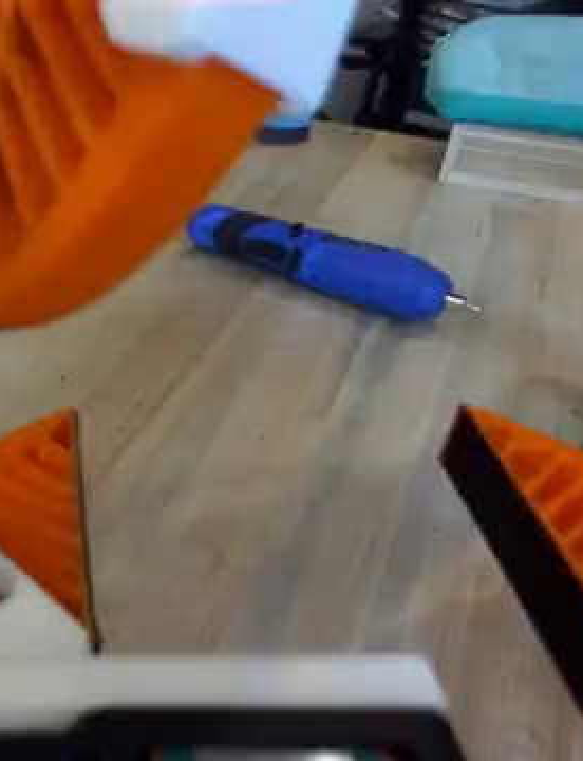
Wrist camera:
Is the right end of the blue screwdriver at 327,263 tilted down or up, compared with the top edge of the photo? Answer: Down
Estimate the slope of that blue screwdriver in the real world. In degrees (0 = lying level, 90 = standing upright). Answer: 1°
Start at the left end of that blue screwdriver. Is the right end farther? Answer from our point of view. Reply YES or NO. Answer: NO
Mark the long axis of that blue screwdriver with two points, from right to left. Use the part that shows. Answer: 476,313 and 190,218
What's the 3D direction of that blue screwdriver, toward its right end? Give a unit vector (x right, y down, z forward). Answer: x=0.86, y=0.39, z=-0.32
